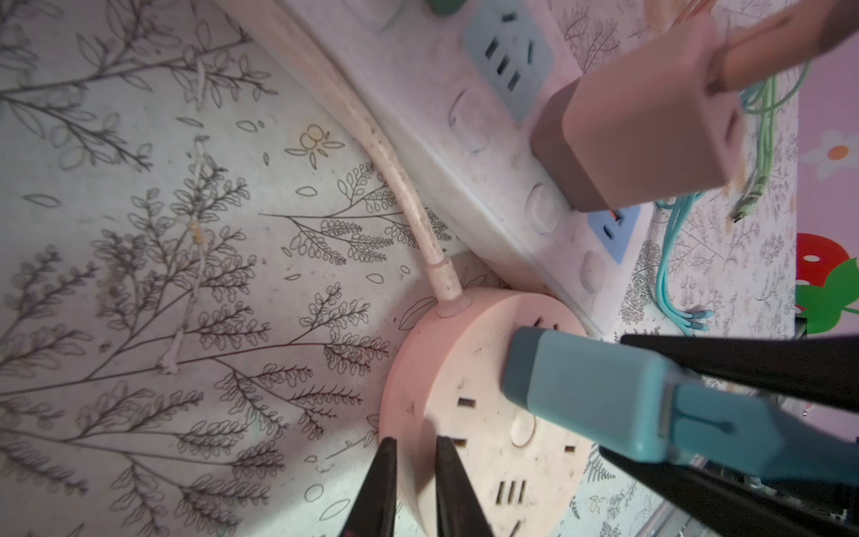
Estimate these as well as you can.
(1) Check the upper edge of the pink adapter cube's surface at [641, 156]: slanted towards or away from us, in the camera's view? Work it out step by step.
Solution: Normal (right, down, forward): x=-0.47, y=0.82, z=-0.31
Result: towards
